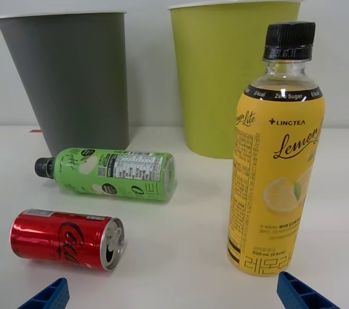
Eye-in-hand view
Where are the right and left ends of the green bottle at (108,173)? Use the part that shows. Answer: (175,178) and (35,167)
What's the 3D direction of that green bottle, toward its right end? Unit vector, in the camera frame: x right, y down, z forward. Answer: [0.96, 0.05, -0.26]
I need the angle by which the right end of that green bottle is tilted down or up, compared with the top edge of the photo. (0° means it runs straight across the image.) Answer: down by 4°
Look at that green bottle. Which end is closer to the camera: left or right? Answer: right
